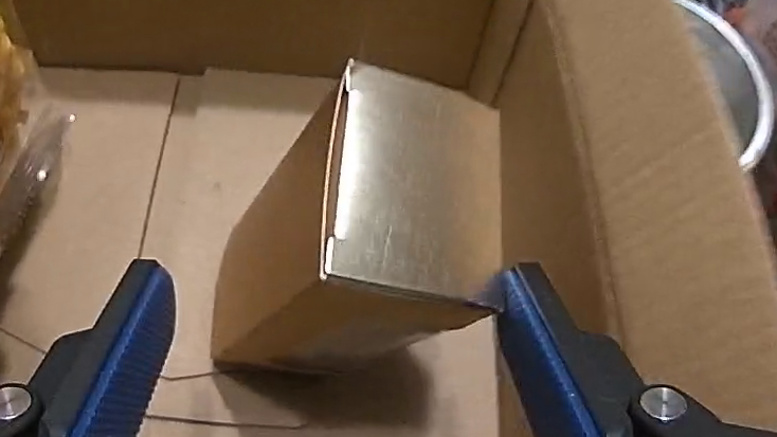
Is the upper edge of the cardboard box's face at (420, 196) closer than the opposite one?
Nope

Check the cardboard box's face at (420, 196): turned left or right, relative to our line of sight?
Right

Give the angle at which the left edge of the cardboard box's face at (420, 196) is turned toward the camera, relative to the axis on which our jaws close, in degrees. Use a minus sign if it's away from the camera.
22

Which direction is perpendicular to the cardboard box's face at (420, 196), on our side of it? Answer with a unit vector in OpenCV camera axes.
[0.44, -0.29, -0.85]

